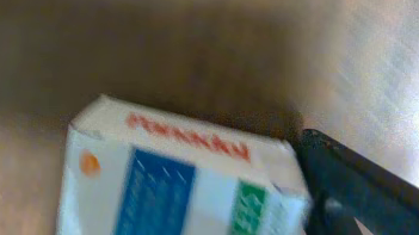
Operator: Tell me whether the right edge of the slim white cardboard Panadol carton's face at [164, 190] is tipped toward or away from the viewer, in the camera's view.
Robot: Toward.
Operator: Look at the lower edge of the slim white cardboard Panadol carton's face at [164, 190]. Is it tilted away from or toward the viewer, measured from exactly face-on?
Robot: Away.
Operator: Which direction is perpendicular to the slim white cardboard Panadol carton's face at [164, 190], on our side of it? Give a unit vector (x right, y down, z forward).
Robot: [-0.09, 0.26, -0.96]
